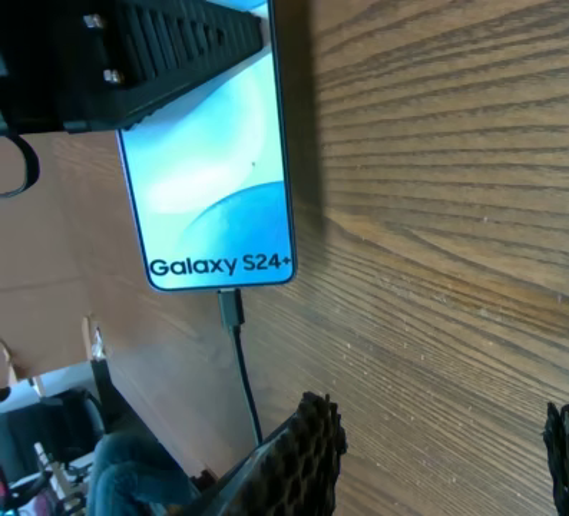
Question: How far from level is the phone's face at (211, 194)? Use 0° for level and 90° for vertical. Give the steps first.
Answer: Normal (right, down, forward): [-0.14, 0.30, -0.95]
Up: [-0.85, 0.23, -0.47]
Result: 51 degrees

